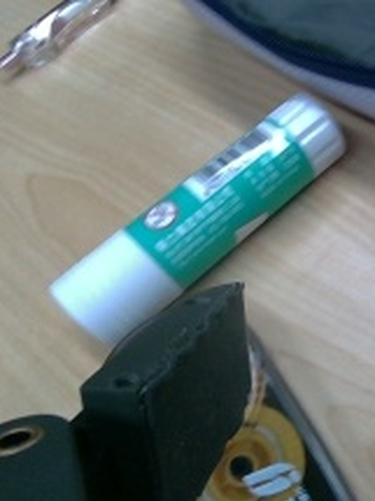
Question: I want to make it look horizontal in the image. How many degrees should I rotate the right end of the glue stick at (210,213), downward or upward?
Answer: turn it 39° down

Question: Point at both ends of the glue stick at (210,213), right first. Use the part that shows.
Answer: (331,117) and (76,321)

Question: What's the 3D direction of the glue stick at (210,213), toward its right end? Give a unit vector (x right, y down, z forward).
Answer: (0.75, -0.66, 0.02)

